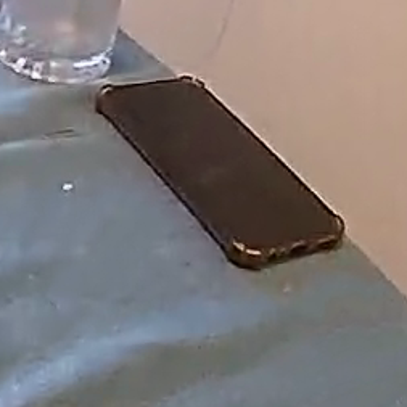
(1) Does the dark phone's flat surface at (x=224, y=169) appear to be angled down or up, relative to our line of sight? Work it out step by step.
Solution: Normal (right, down, forward): [0.24, -0.79, -0.56]
Result: Up
